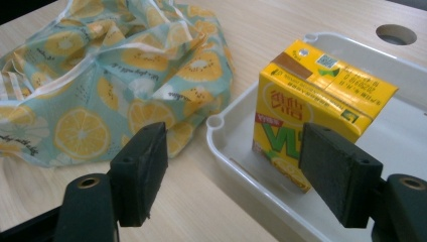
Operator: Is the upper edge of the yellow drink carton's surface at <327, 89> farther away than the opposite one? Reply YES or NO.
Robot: YES
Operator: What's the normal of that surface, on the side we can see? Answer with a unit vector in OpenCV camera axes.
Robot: [-0.14, -0.51, -0.85]
